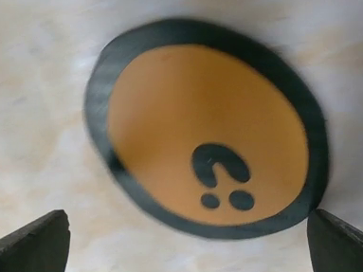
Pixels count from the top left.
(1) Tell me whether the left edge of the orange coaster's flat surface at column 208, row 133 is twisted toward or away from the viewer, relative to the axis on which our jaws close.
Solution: away
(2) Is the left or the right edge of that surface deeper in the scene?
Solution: left
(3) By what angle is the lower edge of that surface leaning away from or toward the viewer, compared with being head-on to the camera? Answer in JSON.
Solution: {"direction": "away", "degrees": 26}
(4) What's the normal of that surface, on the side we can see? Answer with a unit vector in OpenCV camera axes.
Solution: (-0.29, 0.43, -0.86)
